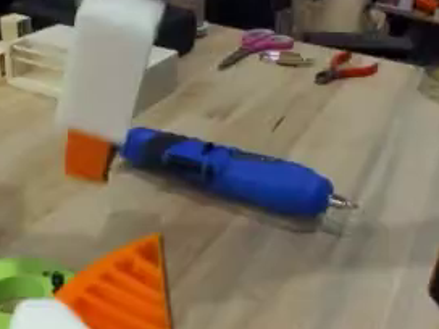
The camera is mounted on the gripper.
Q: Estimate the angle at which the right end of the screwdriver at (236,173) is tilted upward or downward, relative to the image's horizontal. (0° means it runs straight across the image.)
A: 16° downward
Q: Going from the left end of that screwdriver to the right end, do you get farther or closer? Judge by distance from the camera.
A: closer
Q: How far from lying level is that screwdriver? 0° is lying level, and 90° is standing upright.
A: 2°
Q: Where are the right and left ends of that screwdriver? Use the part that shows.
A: (355,208) and (122,140)
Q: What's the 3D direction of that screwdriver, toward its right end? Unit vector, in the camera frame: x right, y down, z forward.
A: [0.90, 0.26, -0.35]
